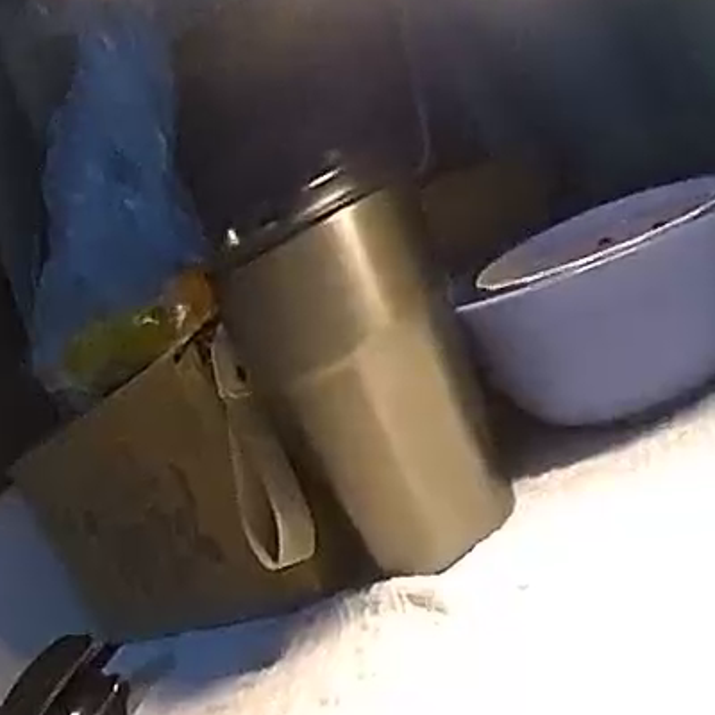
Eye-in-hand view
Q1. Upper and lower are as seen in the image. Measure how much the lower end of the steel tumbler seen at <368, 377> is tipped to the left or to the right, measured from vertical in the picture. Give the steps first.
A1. Ends: lower <457, 561>; upper <292, 191>
Result: right by 24 degrees

